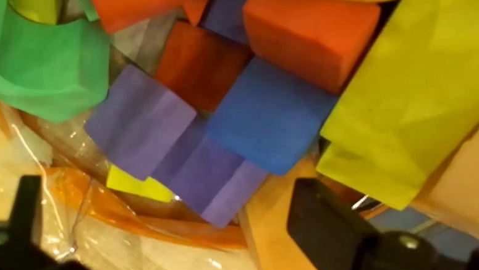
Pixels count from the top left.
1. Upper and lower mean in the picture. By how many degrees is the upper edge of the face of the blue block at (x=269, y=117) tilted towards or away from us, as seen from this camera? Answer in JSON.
{"direction": "away", "degrees": 11}
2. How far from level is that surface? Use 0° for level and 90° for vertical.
35°.
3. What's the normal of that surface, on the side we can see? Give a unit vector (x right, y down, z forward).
x=-0.04, y=-0.16, z=-0.99
